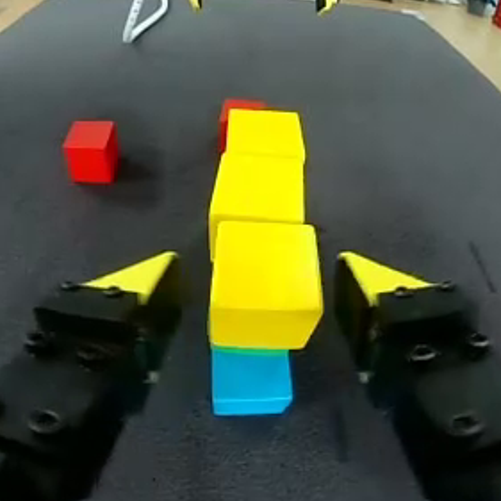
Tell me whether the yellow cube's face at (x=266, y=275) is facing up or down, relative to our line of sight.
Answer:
up
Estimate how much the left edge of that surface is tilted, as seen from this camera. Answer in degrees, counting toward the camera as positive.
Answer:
4
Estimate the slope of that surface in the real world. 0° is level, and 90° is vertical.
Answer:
3 degrees
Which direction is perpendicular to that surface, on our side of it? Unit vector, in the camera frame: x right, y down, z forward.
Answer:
(0.02, -0.60, -0.80)
